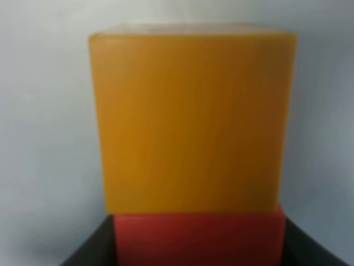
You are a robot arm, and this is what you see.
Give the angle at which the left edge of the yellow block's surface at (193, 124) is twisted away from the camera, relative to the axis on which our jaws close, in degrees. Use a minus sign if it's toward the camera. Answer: 2
